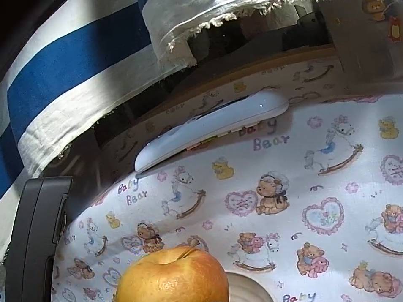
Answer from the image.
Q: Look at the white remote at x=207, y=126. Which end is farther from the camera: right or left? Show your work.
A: Ends: left x=132, y=166; right x=288, y=99
Axis, right to left (right, down, forward): (-0.80, 0.30, 0.52)
Result: the left end
